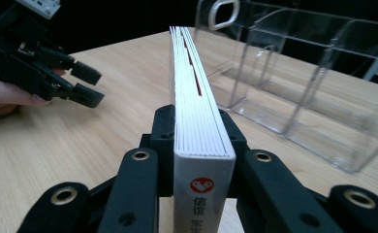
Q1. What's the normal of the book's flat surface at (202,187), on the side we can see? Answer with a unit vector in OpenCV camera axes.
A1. x=0.07, y=0.51, z=-0.86

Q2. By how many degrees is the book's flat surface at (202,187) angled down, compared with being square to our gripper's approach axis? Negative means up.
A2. 14

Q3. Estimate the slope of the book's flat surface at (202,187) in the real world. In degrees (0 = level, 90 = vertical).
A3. 83°

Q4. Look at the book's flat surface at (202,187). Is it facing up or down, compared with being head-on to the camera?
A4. down

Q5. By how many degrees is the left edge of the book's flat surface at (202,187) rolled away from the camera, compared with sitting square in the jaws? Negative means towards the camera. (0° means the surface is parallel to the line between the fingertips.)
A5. 0

